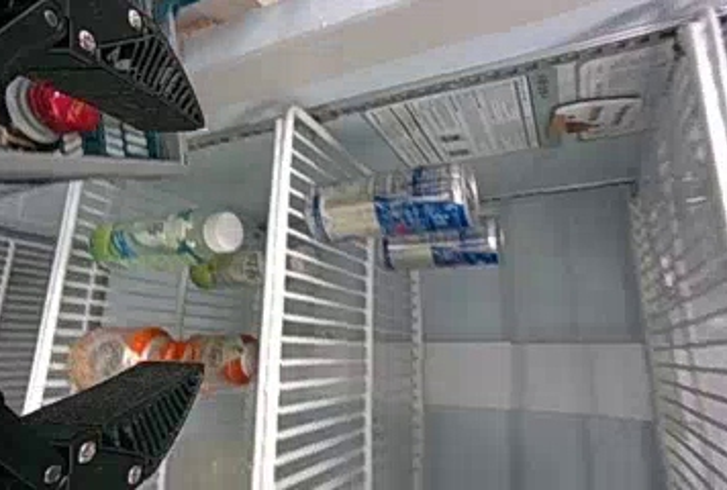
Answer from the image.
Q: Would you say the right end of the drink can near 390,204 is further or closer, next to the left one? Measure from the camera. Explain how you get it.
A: Ends: right 476,192; left 306,216
Axis, left to right (right, down, forward): [0.91, -0.09, -0.40]
Result: Closer.
